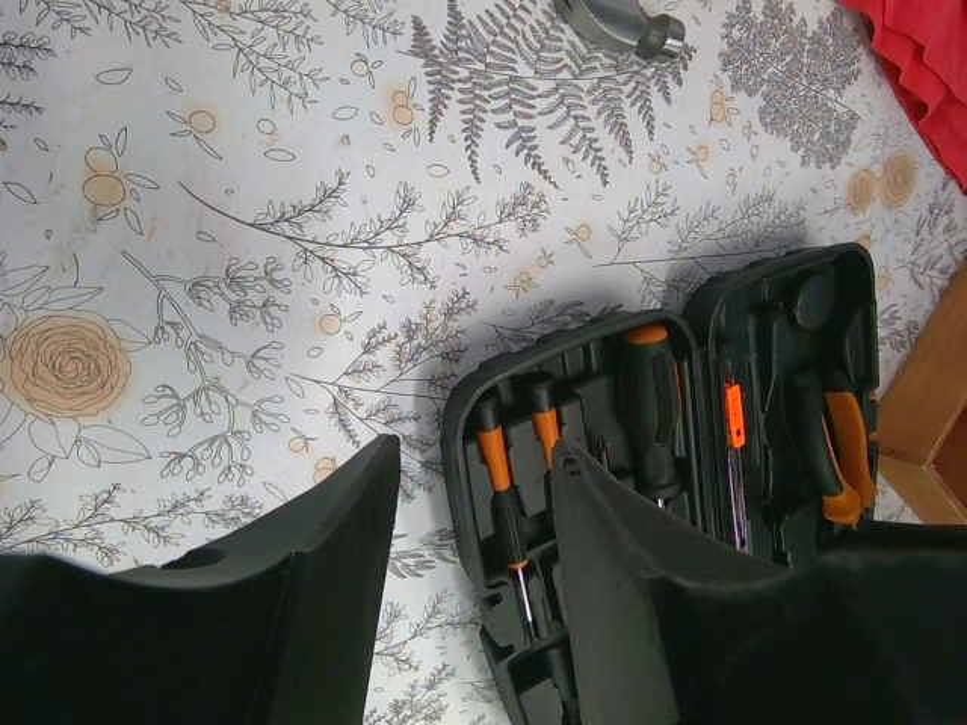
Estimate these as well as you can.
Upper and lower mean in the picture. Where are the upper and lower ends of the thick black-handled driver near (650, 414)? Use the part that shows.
(644, 325) and (656, 505)
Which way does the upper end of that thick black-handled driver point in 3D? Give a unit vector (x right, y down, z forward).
[-0.17, -0.91, -0.38]
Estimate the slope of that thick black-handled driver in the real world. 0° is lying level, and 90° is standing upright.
5 deg
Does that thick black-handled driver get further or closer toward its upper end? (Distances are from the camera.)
Closer
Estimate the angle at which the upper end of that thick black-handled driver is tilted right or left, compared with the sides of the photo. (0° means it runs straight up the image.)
4 deg left
